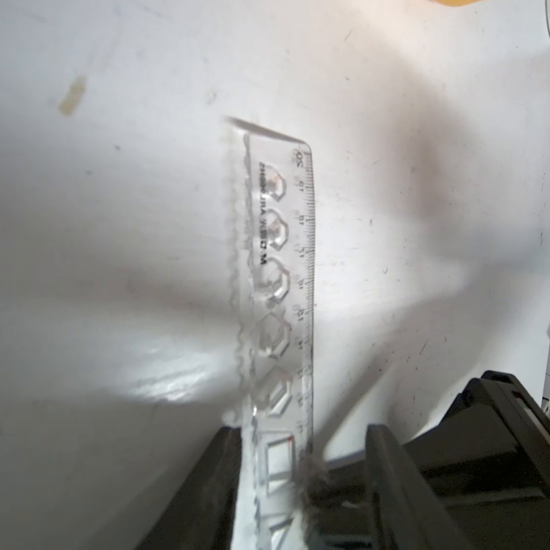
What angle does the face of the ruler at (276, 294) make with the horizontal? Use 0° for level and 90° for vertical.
1°
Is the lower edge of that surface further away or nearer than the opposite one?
further away
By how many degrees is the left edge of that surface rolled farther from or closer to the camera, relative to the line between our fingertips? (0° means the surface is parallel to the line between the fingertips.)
closer by 43°
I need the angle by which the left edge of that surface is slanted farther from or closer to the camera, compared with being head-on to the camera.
closer by 40°
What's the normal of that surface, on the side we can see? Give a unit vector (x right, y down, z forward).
x=0.62, y=0.17, z=-0.77
